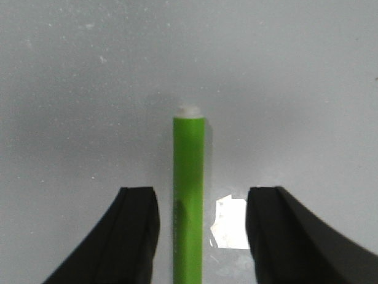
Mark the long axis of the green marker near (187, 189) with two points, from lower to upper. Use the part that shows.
(185, 283) and (188, 106)
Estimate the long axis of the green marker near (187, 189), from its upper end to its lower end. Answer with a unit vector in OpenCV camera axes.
[-0.01, 0.99, 0.17]
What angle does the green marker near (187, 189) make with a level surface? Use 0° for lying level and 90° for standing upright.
2 deg
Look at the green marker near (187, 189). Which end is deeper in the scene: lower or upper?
the lower end
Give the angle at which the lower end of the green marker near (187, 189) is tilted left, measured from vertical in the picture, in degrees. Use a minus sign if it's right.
1
